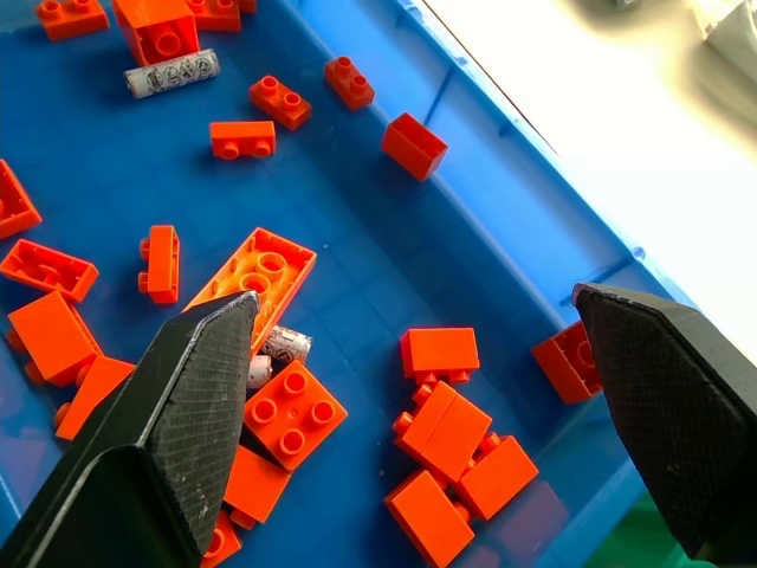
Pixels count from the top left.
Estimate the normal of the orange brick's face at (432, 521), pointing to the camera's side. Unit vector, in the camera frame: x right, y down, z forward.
(0.22, -0.40, -0.89)
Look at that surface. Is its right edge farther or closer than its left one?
farther
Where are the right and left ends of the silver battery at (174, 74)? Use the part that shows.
(218, 61) and (129, 87)
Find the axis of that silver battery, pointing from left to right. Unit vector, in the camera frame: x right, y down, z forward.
(0.80, -0.46, 0.39)
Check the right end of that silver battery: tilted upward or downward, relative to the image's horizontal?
up
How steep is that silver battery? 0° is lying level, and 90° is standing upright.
2°
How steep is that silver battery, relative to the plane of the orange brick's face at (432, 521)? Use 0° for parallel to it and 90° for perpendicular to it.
1°
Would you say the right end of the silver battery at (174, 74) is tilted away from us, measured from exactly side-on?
yes
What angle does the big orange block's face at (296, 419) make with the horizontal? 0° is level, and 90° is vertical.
1°
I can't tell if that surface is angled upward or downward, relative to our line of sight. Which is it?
up
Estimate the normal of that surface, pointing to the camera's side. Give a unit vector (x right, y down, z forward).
(0.22, -0.47, -0.85)
